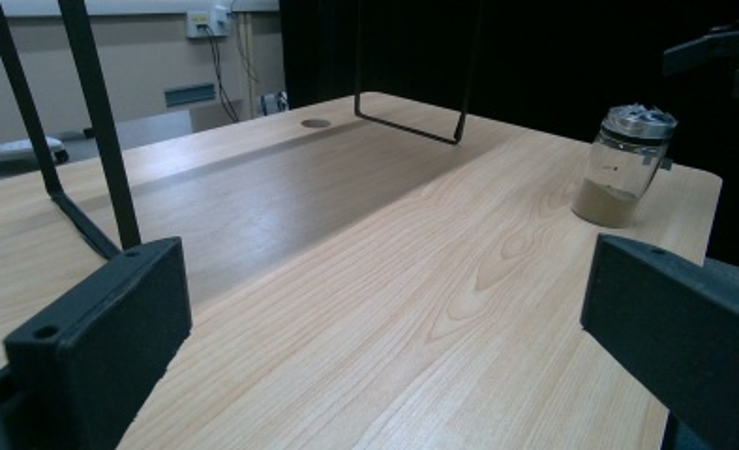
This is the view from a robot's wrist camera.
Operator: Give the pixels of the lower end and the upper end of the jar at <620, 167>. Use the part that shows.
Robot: <596, 224> and <646, 105>
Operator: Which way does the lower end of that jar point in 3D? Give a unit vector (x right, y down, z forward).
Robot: [-0.10, 0.87, 0.48]
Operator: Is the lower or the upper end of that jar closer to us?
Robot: Upper.
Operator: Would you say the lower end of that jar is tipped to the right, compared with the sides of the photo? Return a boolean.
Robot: False
